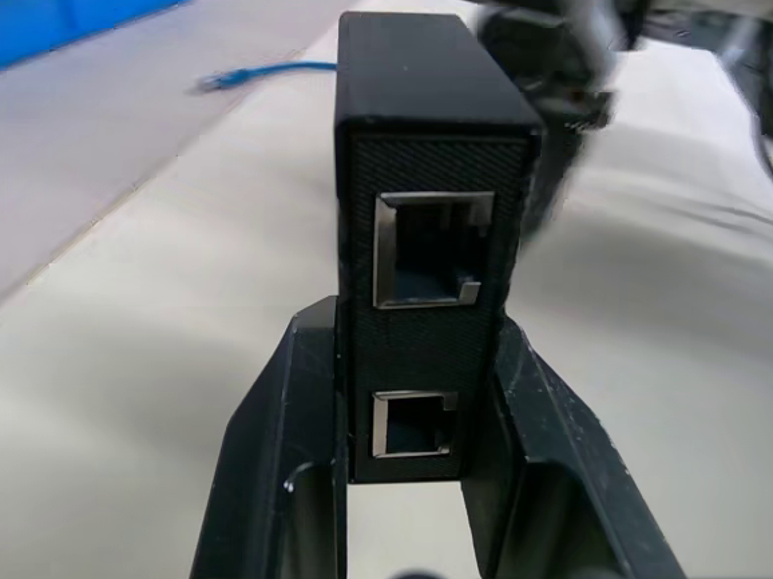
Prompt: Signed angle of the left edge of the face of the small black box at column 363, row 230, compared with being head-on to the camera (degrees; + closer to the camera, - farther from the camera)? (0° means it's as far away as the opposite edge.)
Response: 4

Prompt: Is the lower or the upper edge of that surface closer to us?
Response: upper

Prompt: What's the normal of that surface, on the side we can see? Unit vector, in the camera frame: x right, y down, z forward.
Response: (0.10, 0.41, -0.91)

